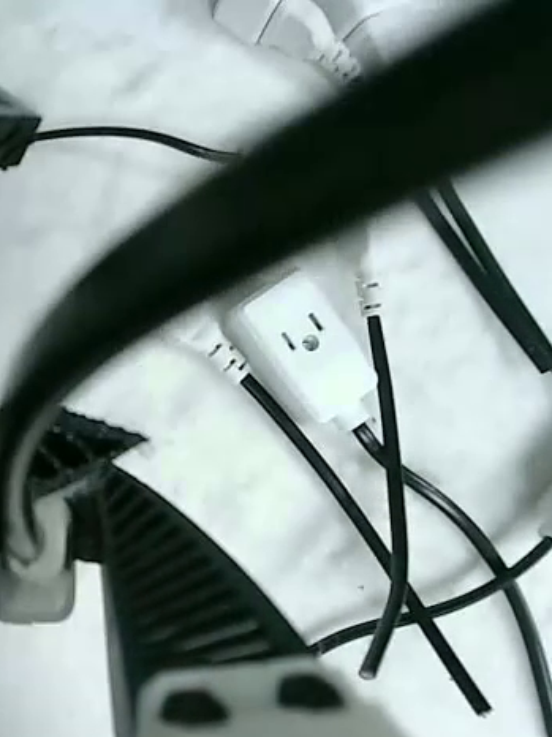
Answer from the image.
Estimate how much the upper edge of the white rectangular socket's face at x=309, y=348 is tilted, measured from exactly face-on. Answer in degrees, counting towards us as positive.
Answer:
-16
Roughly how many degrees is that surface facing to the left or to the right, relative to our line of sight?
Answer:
25° to the right
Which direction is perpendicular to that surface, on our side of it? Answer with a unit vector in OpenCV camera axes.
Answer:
(0.37, -0.22, -0.90)
